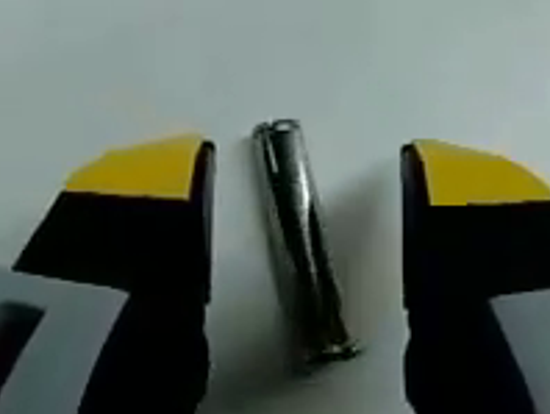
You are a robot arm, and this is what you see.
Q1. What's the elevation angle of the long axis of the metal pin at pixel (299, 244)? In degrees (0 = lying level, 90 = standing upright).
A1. 2 degrees

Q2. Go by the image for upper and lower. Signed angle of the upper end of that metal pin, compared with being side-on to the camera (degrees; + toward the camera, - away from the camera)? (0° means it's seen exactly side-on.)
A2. -3

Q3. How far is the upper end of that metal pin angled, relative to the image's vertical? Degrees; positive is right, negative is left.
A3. -12

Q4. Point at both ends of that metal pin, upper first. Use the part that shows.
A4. (275, 121) and (326, 364)

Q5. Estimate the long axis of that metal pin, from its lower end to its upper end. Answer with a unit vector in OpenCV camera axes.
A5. (-0.17, -0.98, 0.12)

